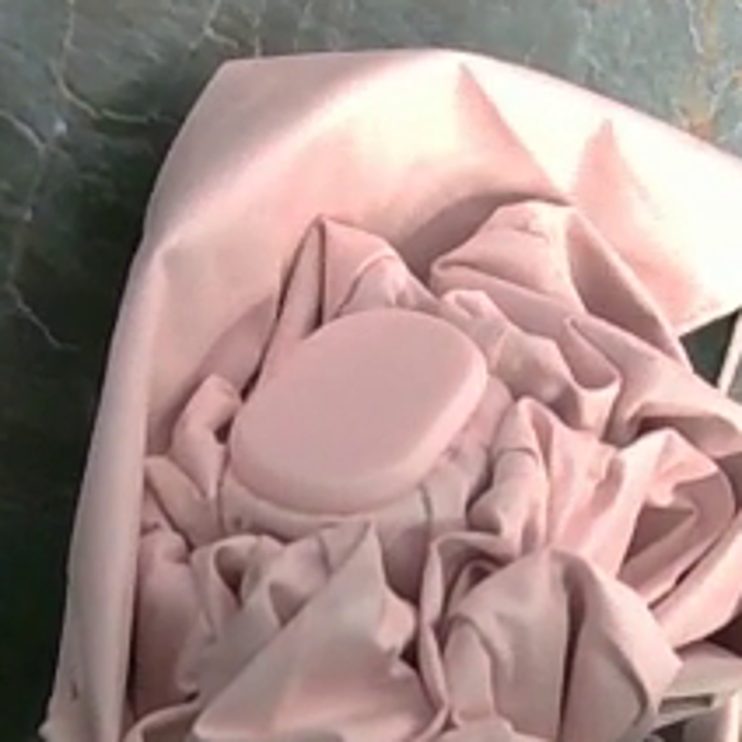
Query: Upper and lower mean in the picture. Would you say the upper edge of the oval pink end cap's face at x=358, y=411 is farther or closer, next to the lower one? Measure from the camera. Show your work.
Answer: Normal (right, down, forward): (-0.21, -0.62, -0.76)
Result: Farther
